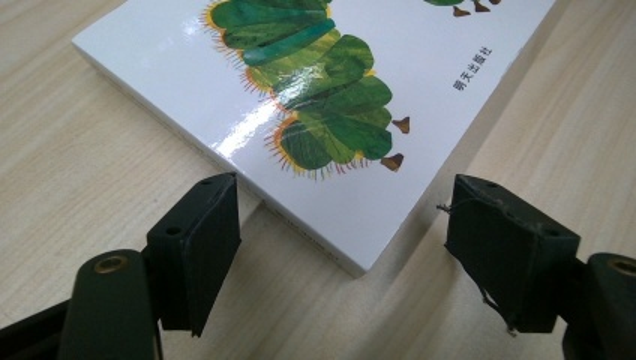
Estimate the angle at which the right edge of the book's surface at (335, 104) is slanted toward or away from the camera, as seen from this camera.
away by 7°
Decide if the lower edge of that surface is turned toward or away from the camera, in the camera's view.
toward
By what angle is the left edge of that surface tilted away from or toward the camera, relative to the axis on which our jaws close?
toward by 4°
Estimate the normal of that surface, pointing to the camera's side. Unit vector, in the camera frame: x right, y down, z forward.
(0.06, -0.36, -0.93)
